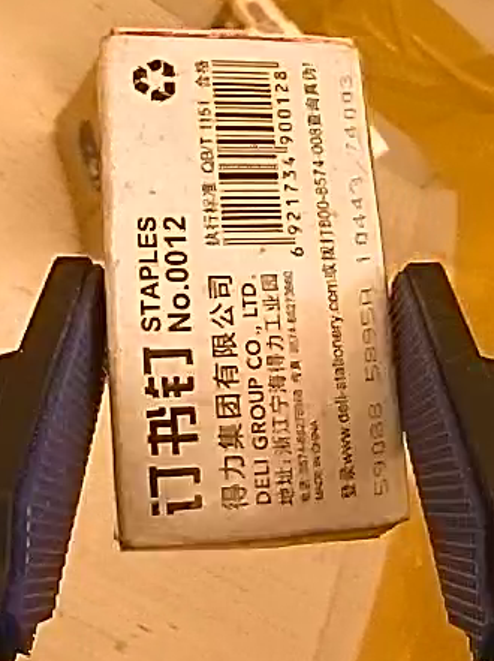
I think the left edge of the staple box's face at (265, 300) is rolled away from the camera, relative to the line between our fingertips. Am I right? no
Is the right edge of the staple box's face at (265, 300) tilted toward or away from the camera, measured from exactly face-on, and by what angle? 13 degrees away
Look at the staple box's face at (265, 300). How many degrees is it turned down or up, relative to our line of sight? 7 degrees up
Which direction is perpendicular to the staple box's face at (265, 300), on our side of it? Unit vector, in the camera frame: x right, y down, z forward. x=0.20, y=-0.08, z=-0.98
